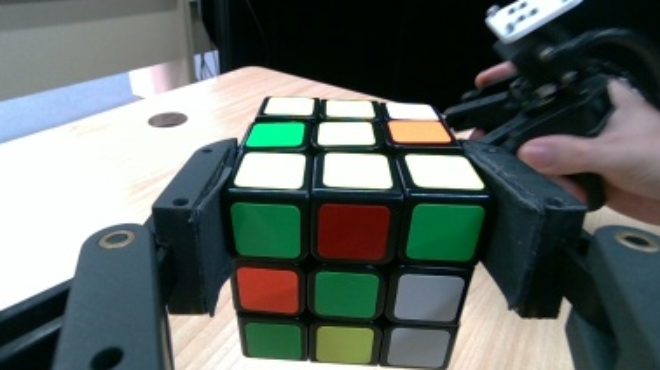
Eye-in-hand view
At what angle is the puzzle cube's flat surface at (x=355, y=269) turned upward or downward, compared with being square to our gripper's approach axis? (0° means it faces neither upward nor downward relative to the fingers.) down by 9°
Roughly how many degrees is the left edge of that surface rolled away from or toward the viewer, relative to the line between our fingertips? away by 2°
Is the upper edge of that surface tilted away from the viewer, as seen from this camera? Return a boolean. false
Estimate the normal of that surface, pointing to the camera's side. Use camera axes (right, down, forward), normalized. (0.01, 0.51, -0.86)
